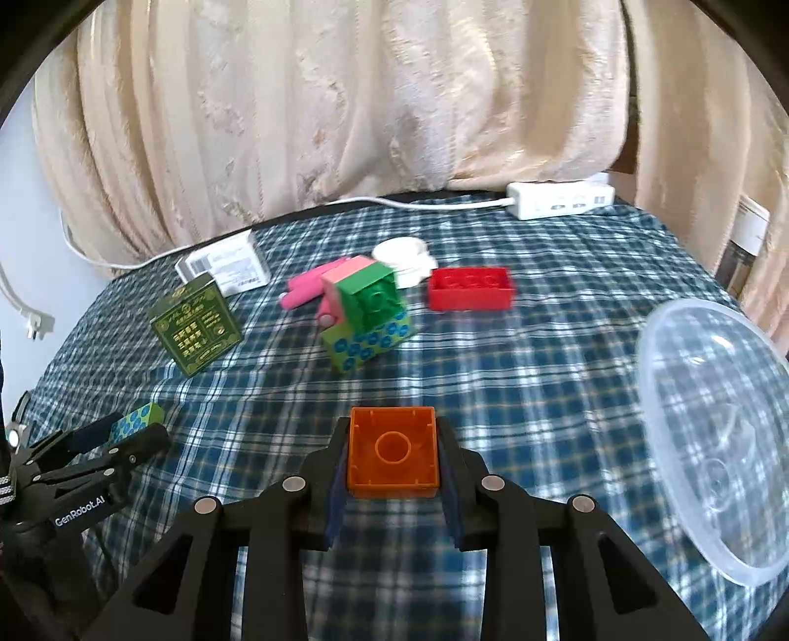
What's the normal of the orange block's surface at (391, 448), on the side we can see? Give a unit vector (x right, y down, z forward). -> x=-0.04, y=-0.67, z=-0.74
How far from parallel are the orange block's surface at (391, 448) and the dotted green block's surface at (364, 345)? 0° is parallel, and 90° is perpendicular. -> 77 degrees.
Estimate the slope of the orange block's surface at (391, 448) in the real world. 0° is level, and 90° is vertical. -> 9 degrees.
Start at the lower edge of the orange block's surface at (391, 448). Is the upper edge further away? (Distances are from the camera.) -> Yes.
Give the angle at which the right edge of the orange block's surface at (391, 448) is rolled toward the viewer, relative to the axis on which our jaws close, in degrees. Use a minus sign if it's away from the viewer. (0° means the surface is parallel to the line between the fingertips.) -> 2
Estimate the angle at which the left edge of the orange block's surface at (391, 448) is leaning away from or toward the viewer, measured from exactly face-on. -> Away by 3 degrees.
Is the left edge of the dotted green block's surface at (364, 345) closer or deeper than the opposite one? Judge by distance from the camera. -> Closer.
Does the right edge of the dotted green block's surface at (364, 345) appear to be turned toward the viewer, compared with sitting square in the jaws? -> No.
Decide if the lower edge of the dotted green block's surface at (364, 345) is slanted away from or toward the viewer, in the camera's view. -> Away.
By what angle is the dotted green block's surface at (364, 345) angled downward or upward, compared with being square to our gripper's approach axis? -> Down by 22 degrees.
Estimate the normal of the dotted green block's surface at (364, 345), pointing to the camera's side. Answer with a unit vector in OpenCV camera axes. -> x=0.54, y=0.44, z=-0.71
